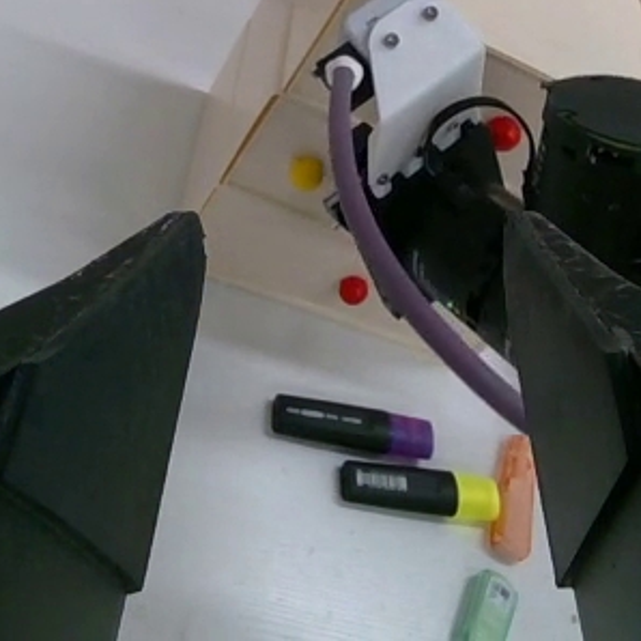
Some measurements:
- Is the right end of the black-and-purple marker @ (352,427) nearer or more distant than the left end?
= more distant
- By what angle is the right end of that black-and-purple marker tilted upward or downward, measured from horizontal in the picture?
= 11° down
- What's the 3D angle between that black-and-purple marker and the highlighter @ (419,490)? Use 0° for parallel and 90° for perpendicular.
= 3°
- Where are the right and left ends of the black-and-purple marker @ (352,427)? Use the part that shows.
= (434,444) and (270,411)
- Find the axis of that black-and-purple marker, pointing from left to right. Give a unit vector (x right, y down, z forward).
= (0.91, 0.23, 0.34)
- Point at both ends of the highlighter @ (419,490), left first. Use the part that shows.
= (339,481) and (500,500)
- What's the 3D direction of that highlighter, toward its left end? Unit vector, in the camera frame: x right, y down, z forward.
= (-0.91, -0.18, -0.37)
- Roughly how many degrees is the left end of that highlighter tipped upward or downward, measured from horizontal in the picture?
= 7° up
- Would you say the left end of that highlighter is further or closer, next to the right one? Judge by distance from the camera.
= closer
